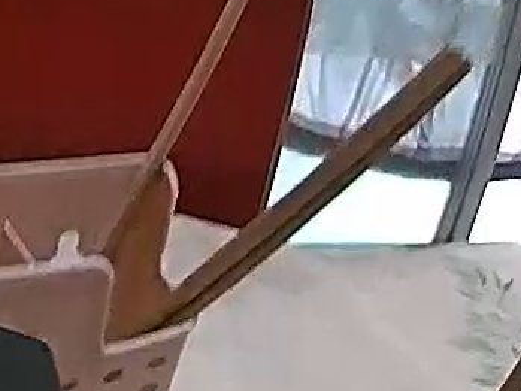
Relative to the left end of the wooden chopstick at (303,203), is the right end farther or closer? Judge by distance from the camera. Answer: Closer.
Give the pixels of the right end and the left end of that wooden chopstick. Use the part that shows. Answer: (461,53) and (133,341)
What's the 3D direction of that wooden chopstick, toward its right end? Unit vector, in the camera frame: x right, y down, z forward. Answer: (0.71, -0.62, -0.33)
